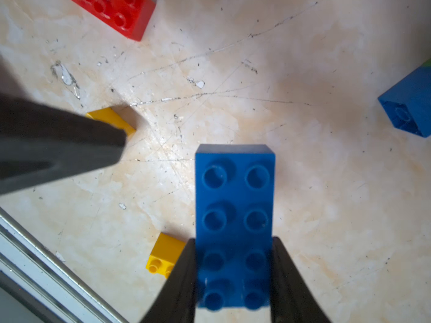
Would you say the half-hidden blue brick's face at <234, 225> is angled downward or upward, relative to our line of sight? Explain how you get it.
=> Normal (right, down, forward): x=-0.06, y=0.19, z=-0.98
Result: down
